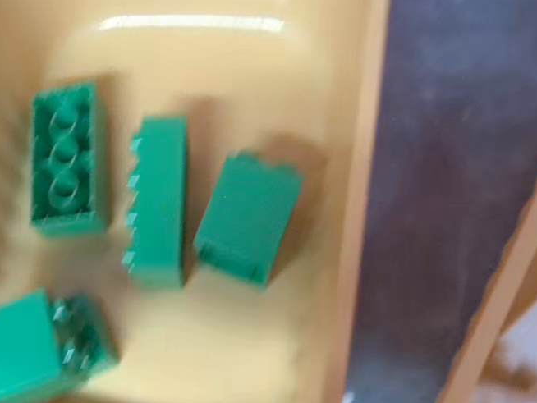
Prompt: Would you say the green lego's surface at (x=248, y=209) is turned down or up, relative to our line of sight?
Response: up

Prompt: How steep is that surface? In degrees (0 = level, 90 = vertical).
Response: 2 degrees

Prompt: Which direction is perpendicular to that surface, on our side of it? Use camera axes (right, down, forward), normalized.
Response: (0.04, -0.38, -0.92)

